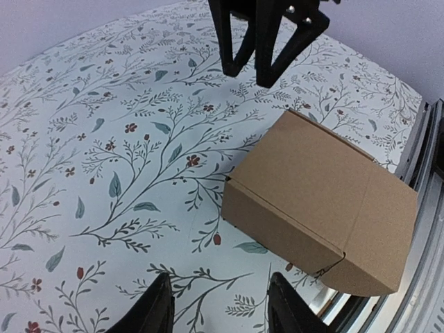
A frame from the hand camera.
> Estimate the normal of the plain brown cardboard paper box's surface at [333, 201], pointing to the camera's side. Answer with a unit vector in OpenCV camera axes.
[0.07, -0.57, -0.82]
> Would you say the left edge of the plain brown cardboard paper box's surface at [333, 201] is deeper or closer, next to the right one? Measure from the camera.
Closer
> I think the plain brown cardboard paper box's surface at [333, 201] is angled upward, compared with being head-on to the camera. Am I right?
Yes
